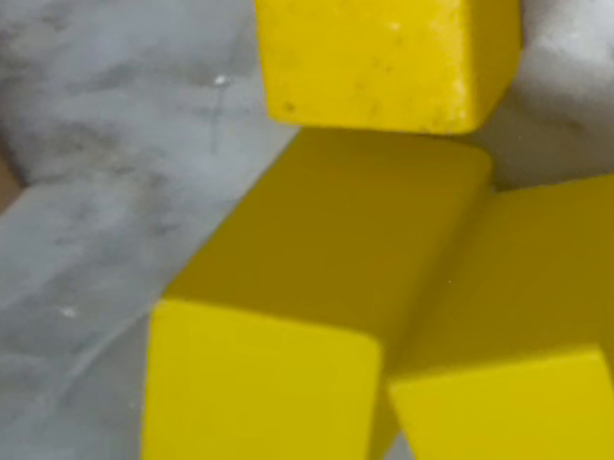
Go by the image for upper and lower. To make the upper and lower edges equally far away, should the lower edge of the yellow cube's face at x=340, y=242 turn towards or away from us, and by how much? Turn it away from us by 39°.
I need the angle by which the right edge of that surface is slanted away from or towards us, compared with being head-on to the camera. Towards us by 5°.
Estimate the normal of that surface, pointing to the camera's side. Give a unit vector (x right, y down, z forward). x=-0.08, y=-0.64, z=-0.76
